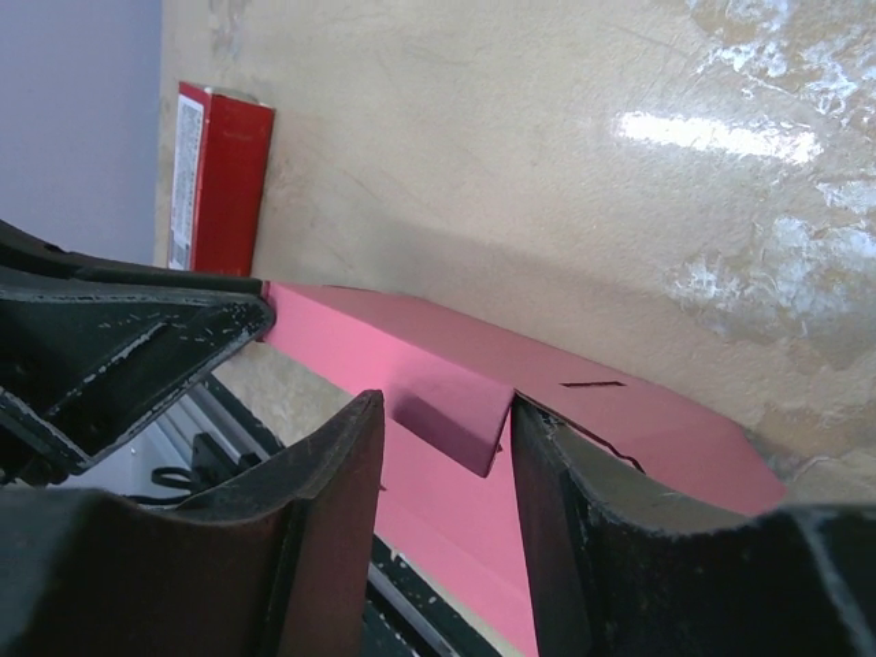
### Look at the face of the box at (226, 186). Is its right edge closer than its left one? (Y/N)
N

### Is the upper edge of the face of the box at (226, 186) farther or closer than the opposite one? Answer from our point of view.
closer

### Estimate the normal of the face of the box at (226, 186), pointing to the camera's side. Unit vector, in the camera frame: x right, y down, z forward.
[0.59, 0.47, -0.66]

